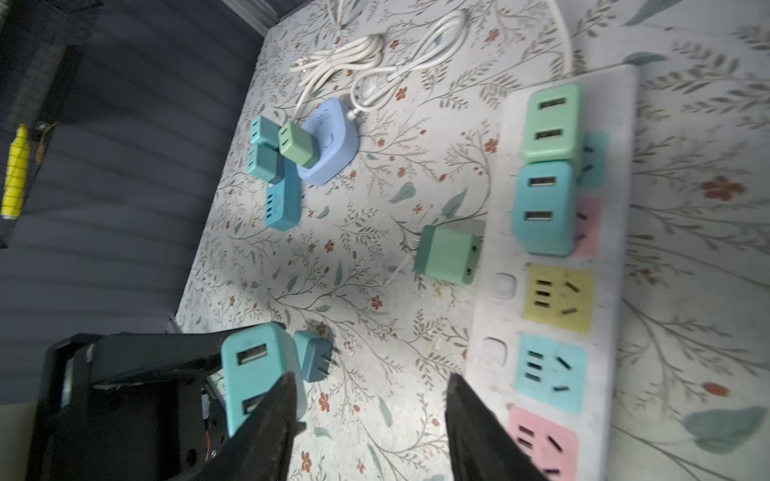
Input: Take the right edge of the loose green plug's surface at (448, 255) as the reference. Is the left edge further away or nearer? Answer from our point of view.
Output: further away
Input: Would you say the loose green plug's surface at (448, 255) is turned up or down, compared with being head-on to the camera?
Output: up
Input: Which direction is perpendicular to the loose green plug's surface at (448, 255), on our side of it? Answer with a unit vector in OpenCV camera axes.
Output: (-0.51, -0.20, -0.83)
